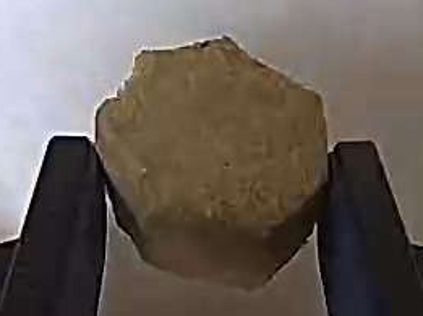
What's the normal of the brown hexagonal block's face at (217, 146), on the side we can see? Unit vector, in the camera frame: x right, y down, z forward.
(0.06, -0.37, -0.93)

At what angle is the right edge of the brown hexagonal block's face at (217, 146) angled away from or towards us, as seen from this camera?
4 deg away

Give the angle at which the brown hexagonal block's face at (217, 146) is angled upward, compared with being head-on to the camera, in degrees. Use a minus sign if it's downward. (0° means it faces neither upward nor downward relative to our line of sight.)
23

